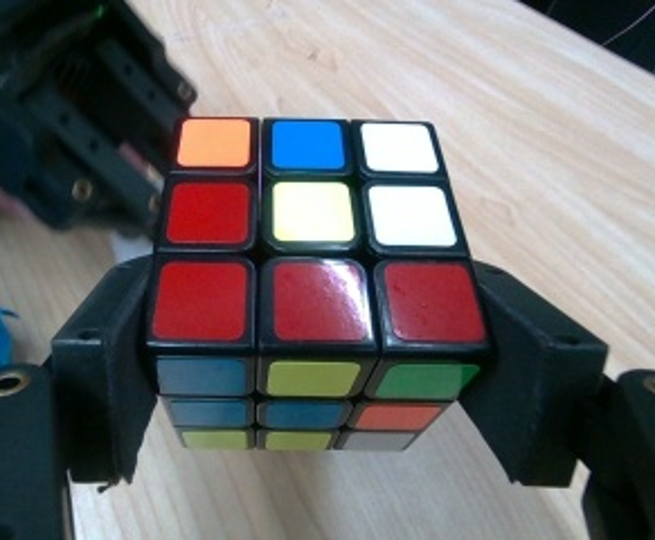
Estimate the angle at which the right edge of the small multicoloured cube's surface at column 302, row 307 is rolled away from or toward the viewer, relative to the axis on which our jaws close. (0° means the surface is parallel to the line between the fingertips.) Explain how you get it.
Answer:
Normal (right, down, forward): x=0.13, y=-0.52, z=-0.84
Line between the fingertips: x=0.99, y=0.01, z=0.16
Result: 0 deg
